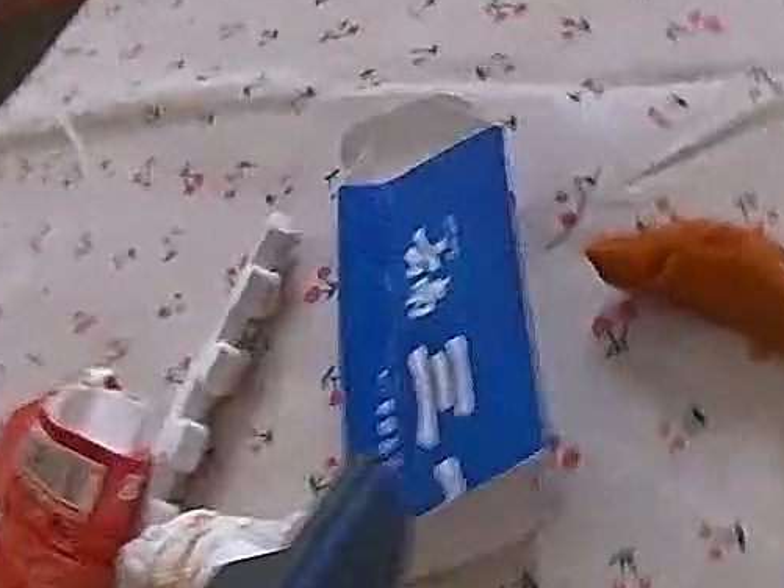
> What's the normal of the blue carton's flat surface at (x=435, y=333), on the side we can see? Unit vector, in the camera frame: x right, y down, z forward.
x=-0.55, y=-0.47, z=-0.69
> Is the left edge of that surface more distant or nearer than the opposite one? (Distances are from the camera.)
more distant
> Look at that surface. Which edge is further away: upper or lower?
the upper edge
